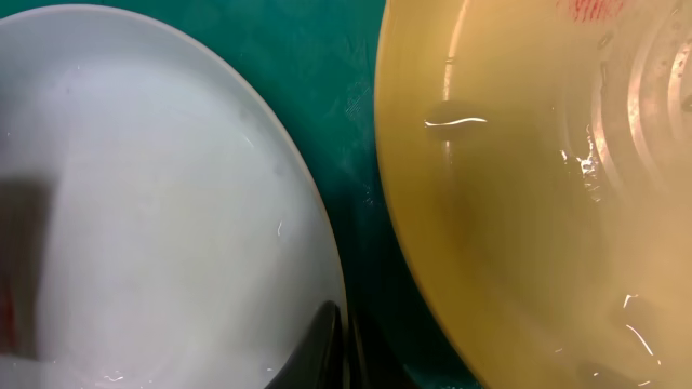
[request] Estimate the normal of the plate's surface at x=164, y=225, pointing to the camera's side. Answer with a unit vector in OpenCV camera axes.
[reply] x=-0.23, y=0.02, z=-0.97
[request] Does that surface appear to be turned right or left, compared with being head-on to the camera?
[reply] left
